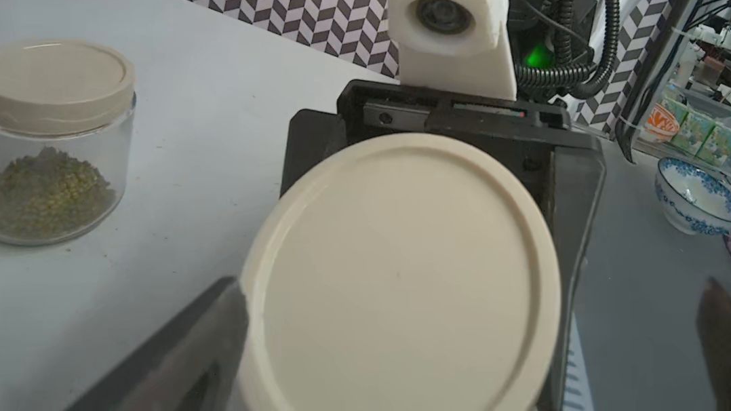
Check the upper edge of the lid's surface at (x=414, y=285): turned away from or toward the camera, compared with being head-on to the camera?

away

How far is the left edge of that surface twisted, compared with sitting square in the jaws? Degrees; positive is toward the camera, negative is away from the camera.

3

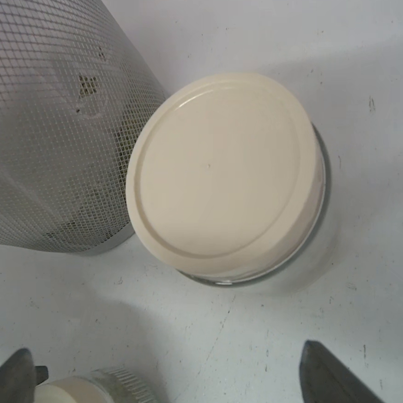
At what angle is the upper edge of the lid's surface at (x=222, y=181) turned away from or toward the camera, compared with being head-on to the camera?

21° away

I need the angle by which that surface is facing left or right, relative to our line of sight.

15° left

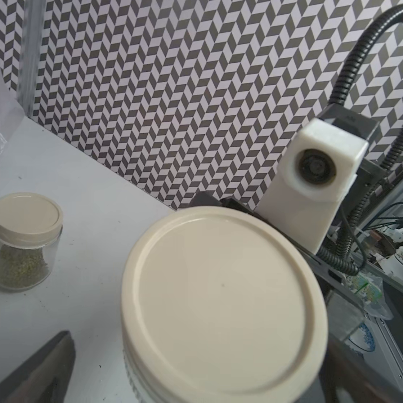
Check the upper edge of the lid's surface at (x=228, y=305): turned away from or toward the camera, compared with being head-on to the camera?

away

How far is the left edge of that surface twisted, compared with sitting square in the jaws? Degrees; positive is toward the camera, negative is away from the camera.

7

